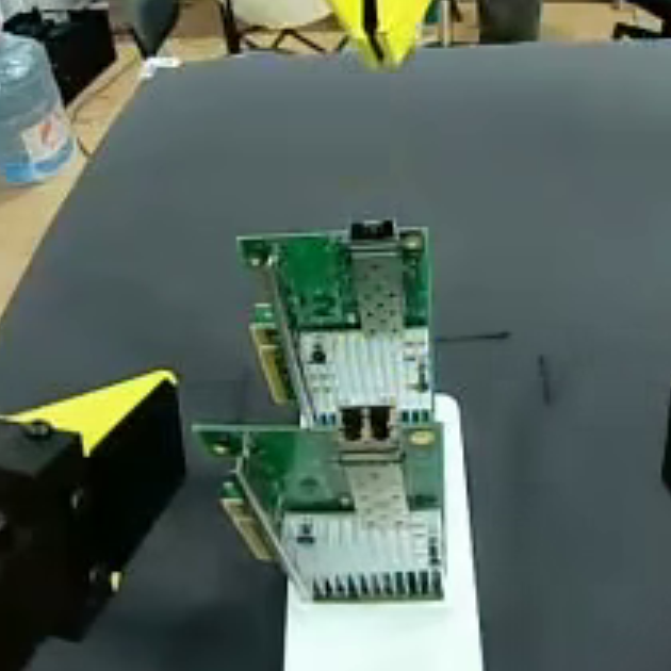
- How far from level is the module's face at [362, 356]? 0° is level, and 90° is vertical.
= 87 deg
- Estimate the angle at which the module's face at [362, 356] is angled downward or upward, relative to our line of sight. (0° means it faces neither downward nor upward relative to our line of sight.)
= down by 48 deg
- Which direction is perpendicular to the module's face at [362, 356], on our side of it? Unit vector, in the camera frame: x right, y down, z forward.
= x=-0.02, y=0.72, z=-0.69
